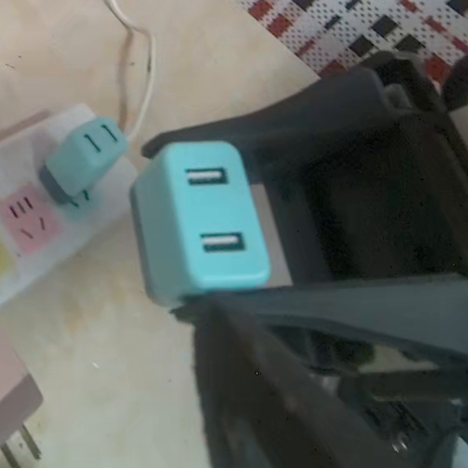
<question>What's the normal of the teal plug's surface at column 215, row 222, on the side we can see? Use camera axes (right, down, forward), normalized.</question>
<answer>[0.37, -0.25, -0.89]</answer>
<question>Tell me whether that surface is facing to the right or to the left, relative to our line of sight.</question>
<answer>Right.</answer>
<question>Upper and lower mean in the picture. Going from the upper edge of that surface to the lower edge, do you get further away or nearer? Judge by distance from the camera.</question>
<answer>Nearer.</answer>
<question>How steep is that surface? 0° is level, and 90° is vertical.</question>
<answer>24 deg.</answer>
